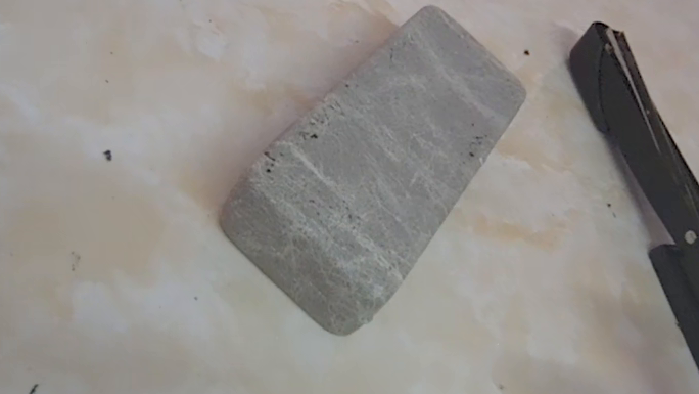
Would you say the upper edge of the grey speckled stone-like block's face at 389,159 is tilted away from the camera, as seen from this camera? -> yes
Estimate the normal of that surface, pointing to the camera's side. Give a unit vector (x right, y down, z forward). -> x=0.45, y=-0.53, z=-0.72
